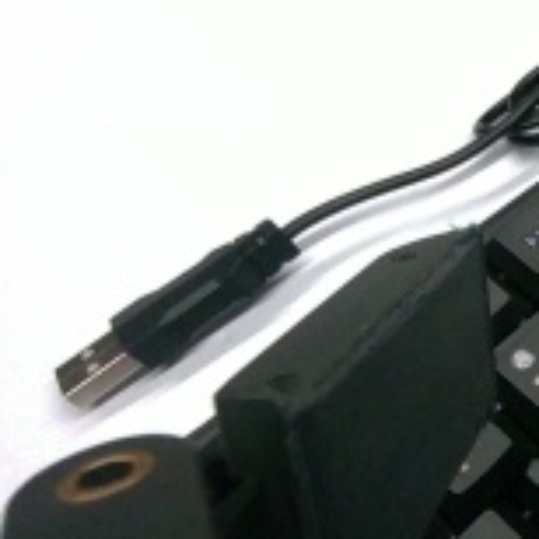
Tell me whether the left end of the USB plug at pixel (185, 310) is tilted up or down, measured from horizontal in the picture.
Down
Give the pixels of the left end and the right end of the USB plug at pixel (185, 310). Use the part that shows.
(65, 395) and (286, 237)
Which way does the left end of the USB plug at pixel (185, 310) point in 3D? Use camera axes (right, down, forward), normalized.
[-0.76, 0.65, -0.05]
